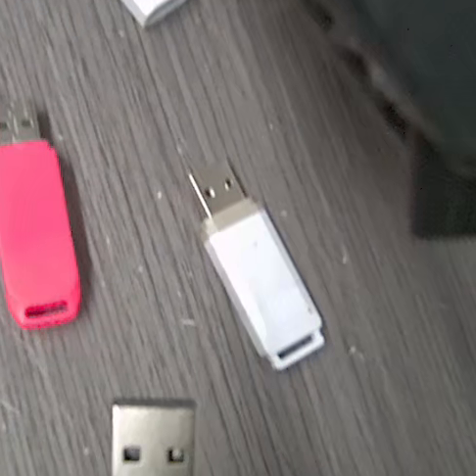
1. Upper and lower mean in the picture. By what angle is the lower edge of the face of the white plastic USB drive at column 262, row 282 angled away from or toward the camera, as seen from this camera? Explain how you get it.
Normal (right, down, forward): x=0.22, y=-0.19, z=-0.96
Result: 8° toward
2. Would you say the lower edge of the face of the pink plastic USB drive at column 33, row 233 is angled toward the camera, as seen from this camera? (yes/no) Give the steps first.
Normal (right, down, forward): x=0.30, y=-0.27, z=-0.92
Result: Yes
